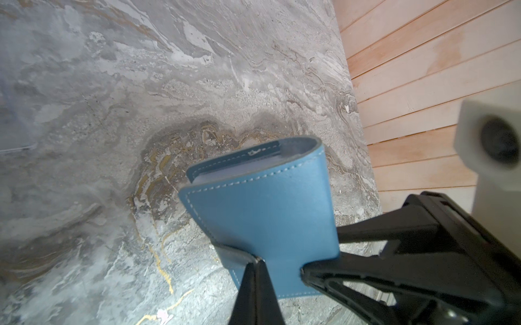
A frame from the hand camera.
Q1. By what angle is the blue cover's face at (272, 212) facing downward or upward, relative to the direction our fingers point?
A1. down by 2 degrees

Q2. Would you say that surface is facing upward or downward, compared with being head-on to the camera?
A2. down

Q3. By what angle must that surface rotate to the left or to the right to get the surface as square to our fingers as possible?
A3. turn it right by 2 degrees

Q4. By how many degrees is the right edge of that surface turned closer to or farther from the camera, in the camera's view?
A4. farther by 4 degrees

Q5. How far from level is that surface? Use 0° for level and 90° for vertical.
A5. 54 degrees

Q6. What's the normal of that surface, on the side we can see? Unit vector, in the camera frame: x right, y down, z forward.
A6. [0.00, 0.46, -0.89]

